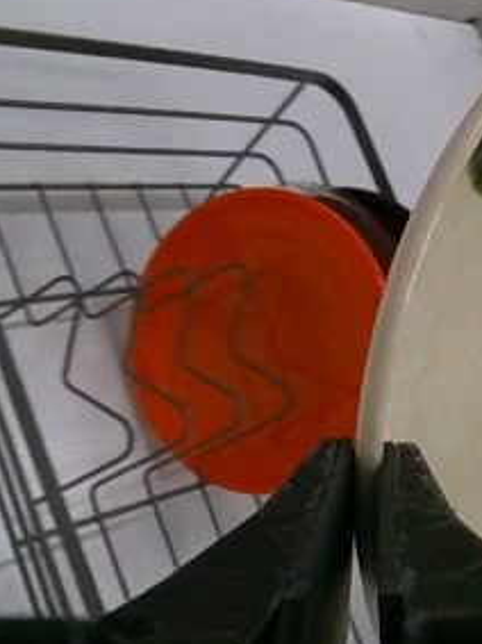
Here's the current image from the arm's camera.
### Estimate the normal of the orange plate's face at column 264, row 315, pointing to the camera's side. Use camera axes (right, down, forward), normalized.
[-0.55, -0.05, -0.84]

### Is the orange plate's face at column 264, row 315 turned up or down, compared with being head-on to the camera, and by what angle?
up by 4 deg

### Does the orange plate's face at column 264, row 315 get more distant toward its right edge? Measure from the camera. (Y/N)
N

